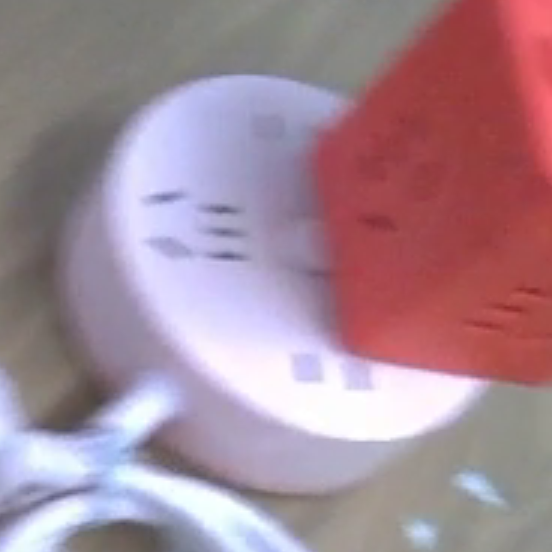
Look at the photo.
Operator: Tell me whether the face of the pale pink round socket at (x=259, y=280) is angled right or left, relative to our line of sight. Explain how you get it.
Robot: Normal (right, down, forward): x=0.51, y=-0.54, z=-0.67
Result: right
